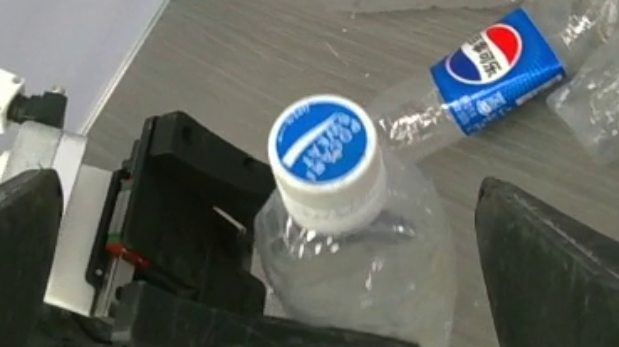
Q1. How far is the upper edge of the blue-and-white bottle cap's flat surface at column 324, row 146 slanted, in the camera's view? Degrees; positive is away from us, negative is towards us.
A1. 24

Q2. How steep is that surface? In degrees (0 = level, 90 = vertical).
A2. 24 degrees.

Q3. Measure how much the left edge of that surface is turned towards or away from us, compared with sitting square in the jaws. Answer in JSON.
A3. {"direction": "away", "degrees": 10}

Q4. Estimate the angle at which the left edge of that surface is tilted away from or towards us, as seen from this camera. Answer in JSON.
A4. {"direction": "away", "degrees": 7}

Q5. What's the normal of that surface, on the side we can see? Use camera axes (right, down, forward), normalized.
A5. x=-0.14, y=-0.38, z=-0.92

